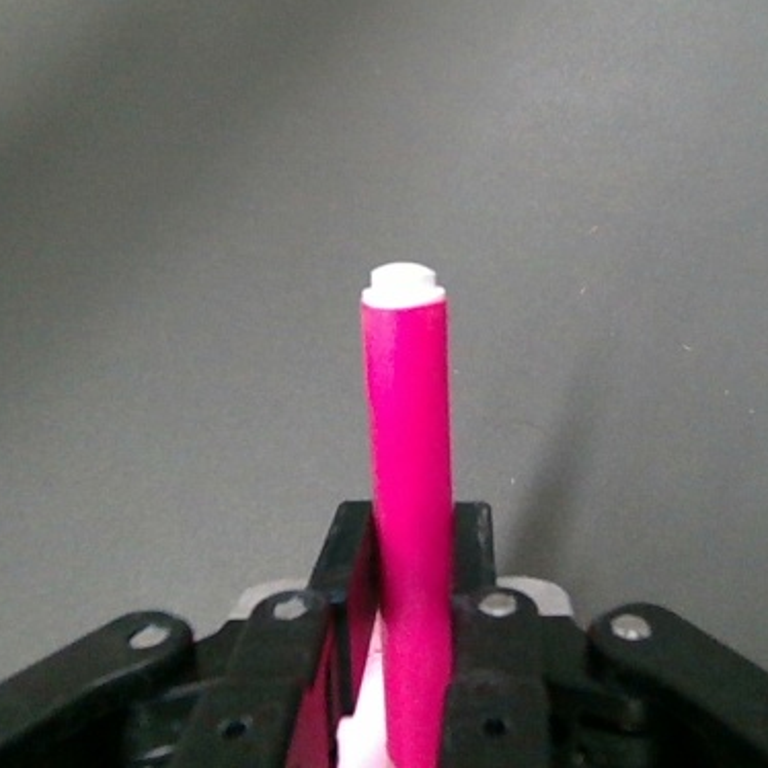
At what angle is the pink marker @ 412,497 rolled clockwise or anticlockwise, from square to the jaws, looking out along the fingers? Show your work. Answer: Ends: upper 402,263; lower 424,767
Axis, lower to upper (right, down, forward): x=-0.05, y=-0.98, z=-0.17
Fingers: x=0.10, y=-0.21, z=0.97
Result: 1 degree anticlockwise.
